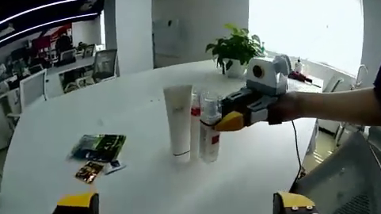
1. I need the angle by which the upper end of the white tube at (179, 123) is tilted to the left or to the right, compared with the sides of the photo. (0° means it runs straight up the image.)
2° left
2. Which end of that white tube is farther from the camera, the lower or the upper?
lower
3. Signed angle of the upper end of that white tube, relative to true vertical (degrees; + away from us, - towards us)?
3
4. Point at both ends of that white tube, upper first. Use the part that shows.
(178, 85) and (180, 161)
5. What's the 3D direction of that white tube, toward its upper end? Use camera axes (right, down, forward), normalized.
x=0.00, y=-0.92, z=-0.39
